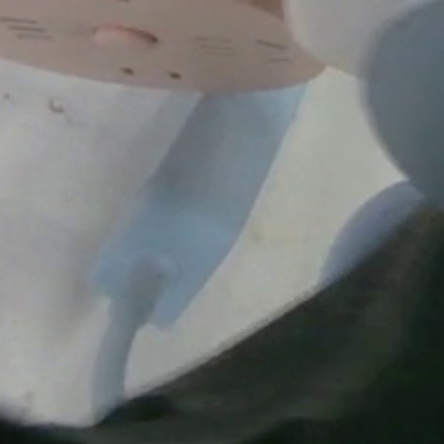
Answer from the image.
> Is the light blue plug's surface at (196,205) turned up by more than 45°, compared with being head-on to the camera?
No.
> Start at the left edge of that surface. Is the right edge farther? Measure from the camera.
Yes.
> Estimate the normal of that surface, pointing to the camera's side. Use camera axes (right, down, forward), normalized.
[0.38, -0.35, -0.86]
